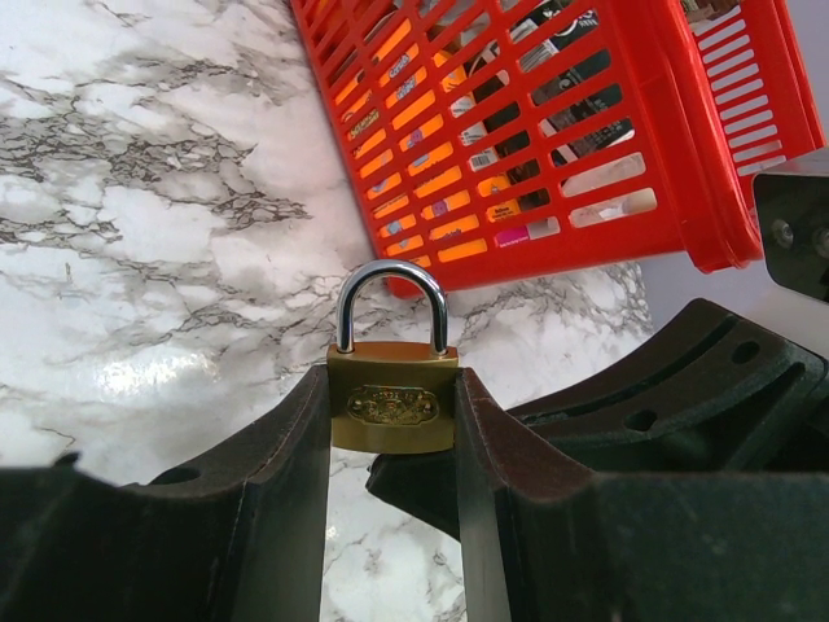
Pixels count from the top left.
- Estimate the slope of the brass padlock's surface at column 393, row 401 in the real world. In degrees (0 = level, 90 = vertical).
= 57 degrees
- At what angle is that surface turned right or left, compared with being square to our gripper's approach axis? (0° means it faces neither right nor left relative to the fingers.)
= 2 degrees left
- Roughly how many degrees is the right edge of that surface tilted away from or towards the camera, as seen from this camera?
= 5 degrees towards
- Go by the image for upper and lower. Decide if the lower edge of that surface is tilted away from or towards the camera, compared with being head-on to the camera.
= away
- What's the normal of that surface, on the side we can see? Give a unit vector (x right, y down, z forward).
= x=-0.04, y=0.38, z=-0.92
